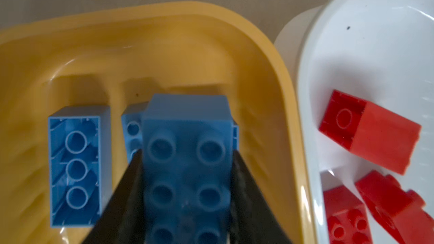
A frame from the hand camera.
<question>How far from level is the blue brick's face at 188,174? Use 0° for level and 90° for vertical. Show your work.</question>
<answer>Normal (right, down, forward): x=0.10, y=0.35, z=-0.93
Up: x=0.16, y=0.33, z=-0.93
Result: 4°.</answer>
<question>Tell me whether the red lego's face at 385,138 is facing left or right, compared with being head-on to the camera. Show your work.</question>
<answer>Normal (right, down, forward): x=0.14, y=0.38, z=-0.92
Result: Right.</answer>
